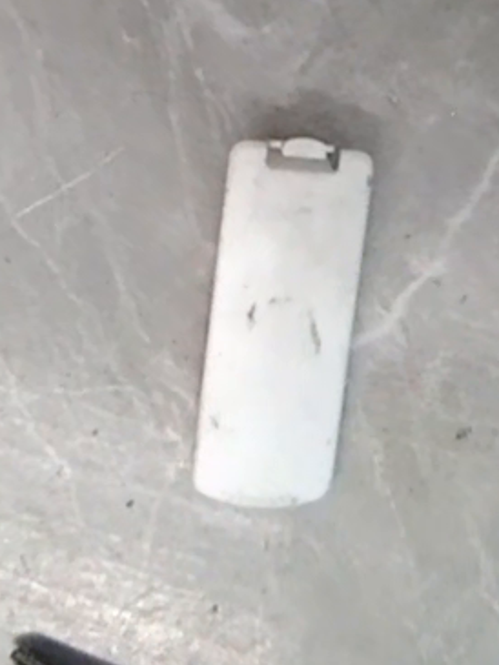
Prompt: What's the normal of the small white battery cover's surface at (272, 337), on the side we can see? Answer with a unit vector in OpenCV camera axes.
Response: (0.08, 0.39, -0.92)

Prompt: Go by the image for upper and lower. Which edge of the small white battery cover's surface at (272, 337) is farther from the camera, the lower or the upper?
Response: Lower.

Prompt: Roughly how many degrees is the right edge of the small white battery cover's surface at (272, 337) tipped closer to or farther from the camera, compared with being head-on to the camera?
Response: 6° farther.

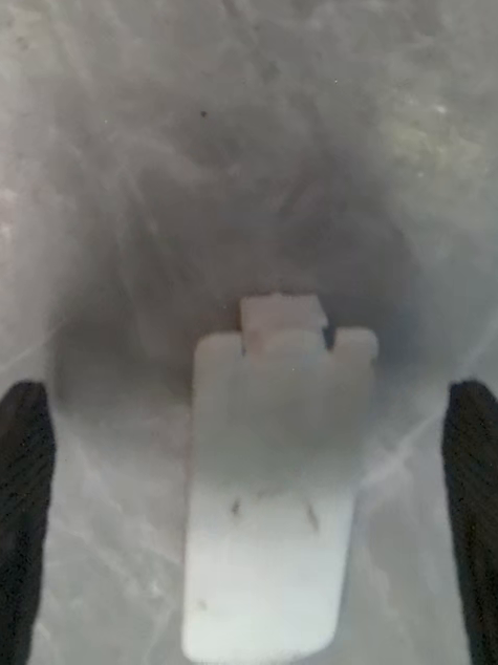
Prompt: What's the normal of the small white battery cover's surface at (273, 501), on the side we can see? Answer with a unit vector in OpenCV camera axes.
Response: (0.07, 0.66, -0.75)

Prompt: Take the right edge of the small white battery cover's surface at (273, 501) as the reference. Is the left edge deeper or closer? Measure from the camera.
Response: Closer.

